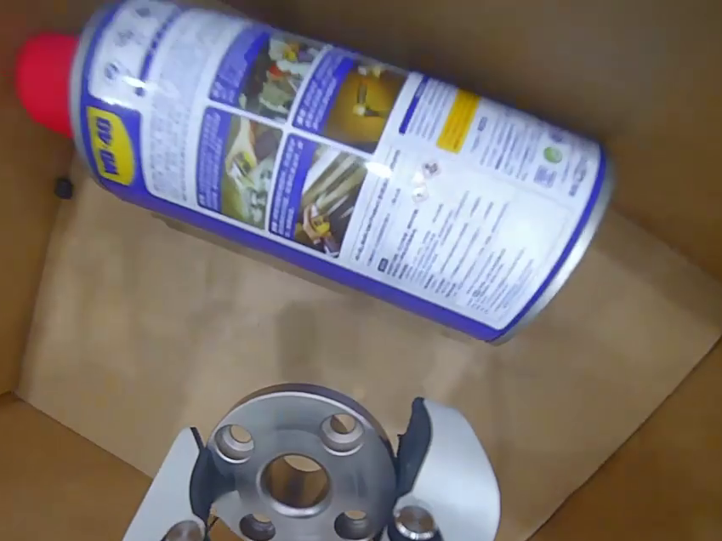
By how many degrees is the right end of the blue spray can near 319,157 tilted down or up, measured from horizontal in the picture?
19° down
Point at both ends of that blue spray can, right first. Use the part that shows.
581,260 and 17,64
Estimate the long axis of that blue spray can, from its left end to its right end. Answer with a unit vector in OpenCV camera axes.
[0.93, 0.36, -0.07]
